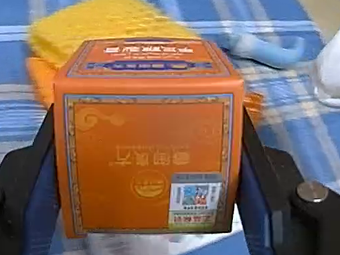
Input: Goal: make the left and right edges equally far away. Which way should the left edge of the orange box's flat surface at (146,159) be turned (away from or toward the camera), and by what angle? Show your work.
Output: Normal (right, down, forward): x=0.08, y=0.36, z=-0.93
Result: turn it away from the camera by 2 deg
